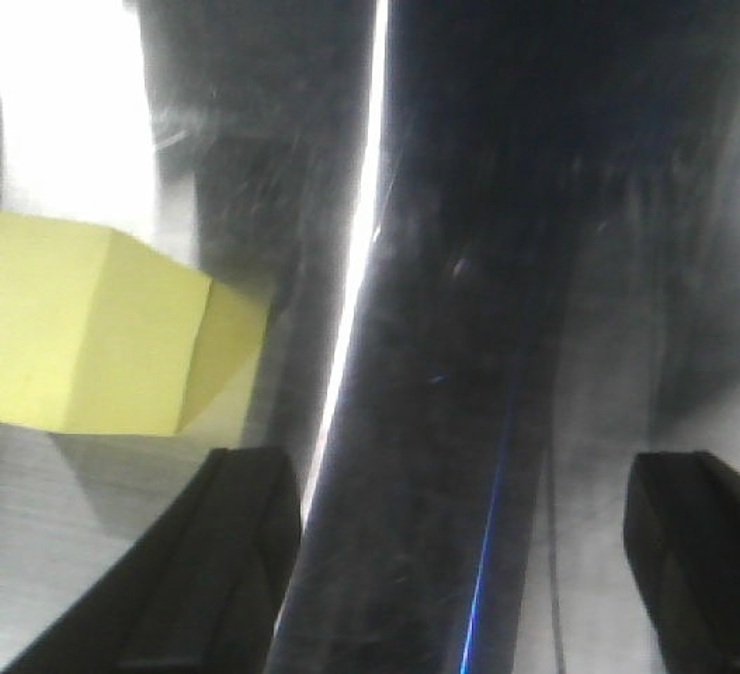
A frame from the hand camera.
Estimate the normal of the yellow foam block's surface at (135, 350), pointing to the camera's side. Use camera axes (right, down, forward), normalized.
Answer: x=0.94, y=0.16, z=-0.29
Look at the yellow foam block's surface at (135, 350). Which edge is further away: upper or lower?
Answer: the lower edge
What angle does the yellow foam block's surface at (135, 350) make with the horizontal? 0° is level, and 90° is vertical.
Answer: 88°
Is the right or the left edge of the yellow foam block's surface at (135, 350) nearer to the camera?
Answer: the left edge
